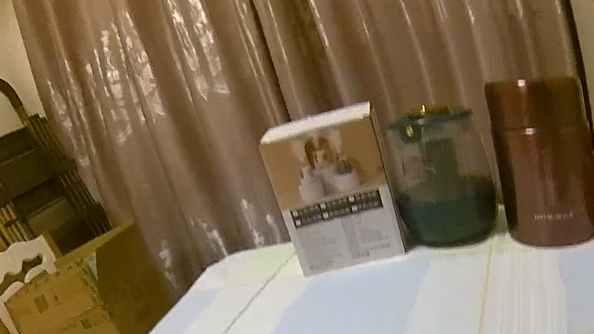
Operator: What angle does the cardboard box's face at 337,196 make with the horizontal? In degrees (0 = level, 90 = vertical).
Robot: 89°
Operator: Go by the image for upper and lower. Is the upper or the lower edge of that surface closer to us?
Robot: Upper
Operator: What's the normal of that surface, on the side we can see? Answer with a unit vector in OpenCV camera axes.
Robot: [-0.17, 0.20, -0.96]
